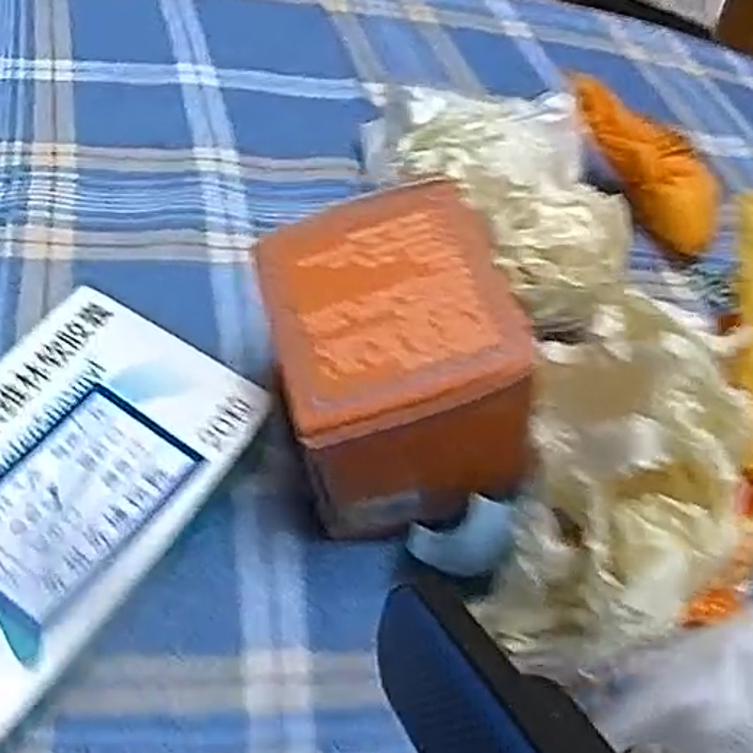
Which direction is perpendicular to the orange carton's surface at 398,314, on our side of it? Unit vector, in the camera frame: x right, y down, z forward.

x=-0.09, y=-0.55, z=-0.83

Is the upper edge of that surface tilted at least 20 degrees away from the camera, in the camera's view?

Yes

